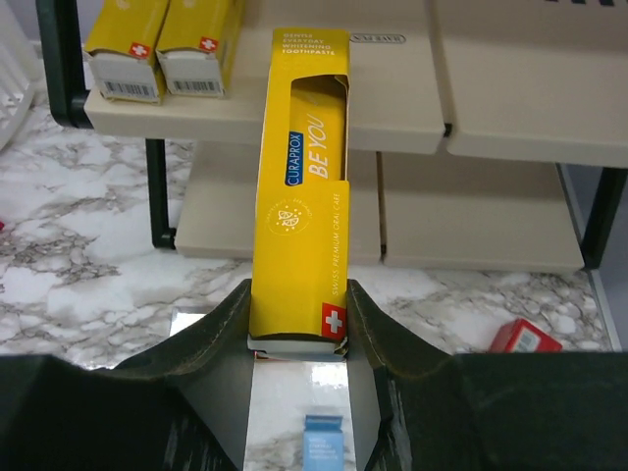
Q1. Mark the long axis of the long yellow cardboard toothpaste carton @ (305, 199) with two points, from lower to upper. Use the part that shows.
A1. (296, 358) and (315, 28)

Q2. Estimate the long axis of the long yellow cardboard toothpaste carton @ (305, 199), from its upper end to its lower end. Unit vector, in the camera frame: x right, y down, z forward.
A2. (-0.04, 0.89, -0.46)

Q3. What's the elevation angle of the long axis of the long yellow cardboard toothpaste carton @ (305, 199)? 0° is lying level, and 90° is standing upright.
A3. 2 degrees

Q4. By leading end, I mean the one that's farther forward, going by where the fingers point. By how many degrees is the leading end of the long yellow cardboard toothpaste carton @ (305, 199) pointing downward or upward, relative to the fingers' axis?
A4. up by 13 degrees

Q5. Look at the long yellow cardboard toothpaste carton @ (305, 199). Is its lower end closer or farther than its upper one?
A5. closer

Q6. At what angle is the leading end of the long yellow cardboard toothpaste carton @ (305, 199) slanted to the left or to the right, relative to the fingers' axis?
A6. right by 3 degrees

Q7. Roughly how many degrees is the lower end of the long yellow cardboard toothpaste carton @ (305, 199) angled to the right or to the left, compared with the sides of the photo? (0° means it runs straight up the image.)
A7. left by 3 degrees

